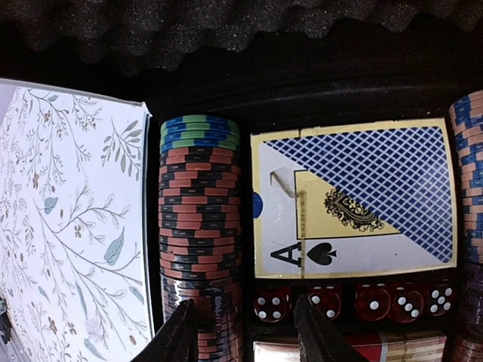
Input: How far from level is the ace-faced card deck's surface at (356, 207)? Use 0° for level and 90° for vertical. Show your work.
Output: Normal (right, down, forward): (-0.34, -0.11, -0.93)
Up: (-0.34, -0.12, -0.93)
Result: 0°.
